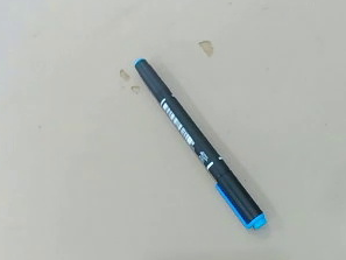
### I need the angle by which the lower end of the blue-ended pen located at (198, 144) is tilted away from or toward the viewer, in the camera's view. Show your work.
Ends: lower (259, 228); upper (137, 60)
Axis, upper to lower (right, down, forward): [0.53, 0.75, -0.40]
Result: 21 degrees toward the viewer.

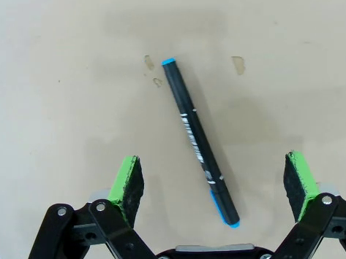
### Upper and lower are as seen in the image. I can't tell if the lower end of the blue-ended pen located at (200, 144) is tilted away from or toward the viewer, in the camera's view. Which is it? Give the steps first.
Ends: lower (234, 228); upper (167, 59)
Axis, upper to lower (right, down, forward): [0.37, 0.90, 0.23]
Result: Away from the viewer.

